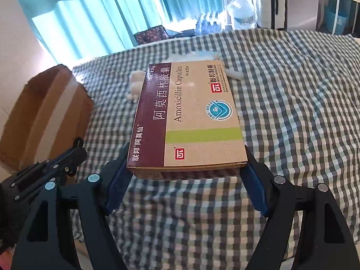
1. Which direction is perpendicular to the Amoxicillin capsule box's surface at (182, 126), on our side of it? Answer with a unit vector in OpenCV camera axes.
(-0.09, -0.49, -0.87)
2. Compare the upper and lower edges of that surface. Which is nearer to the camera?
lower
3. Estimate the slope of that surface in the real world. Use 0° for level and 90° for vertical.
12 degrees
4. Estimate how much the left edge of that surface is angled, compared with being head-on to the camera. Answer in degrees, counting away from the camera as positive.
5
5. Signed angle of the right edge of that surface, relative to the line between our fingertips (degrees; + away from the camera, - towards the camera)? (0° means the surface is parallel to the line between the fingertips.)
-3
